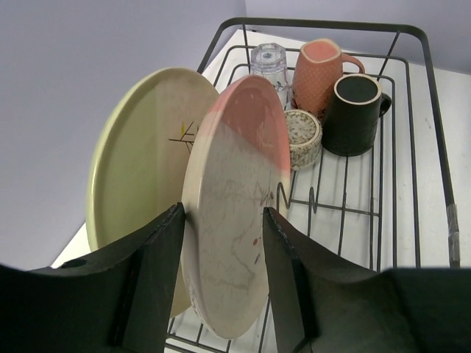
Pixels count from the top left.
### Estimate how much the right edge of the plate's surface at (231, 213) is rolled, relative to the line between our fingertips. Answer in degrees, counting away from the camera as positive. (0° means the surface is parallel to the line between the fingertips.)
67

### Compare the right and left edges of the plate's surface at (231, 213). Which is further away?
the right edge

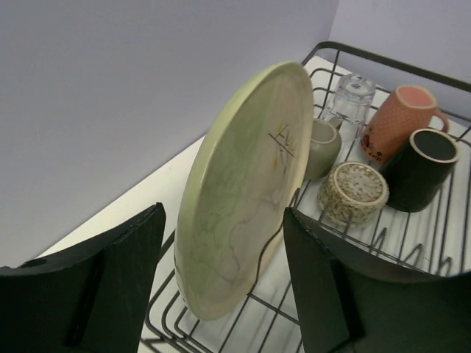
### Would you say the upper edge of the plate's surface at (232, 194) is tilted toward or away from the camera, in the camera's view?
toward the camera

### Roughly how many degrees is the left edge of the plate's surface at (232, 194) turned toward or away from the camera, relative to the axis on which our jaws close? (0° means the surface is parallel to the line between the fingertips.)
60° toward the camera

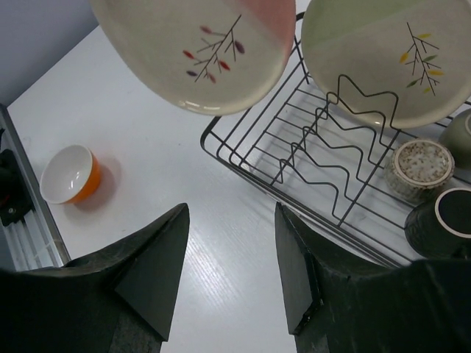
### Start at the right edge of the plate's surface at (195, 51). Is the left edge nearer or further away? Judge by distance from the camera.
further away

